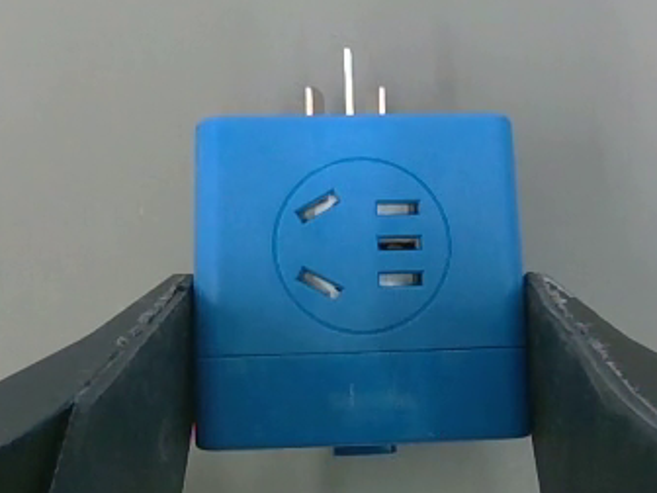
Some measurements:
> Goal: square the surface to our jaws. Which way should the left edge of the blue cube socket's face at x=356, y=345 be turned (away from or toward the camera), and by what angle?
turn it away from the camera by 4°
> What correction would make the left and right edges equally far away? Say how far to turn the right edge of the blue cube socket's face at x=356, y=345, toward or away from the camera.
turn it toward the camera by 3°
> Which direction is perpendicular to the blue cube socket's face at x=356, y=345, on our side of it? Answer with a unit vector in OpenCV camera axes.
x=0.01, y=-0.12, z=-0.99
